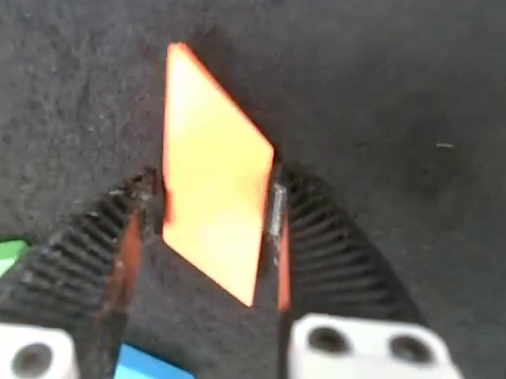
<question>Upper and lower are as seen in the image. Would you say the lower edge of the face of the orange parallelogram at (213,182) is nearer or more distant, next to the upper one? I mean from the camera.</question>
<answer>More distant</answer>
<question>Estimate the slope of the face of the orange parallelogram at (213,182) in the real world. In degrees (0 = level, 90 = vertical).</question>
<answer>1°</answer>
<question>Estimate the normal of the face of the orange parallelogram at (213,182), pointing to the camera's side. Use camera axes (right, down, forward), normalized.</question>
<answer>x=0.07, y=0.57, z=-0.82</answer>
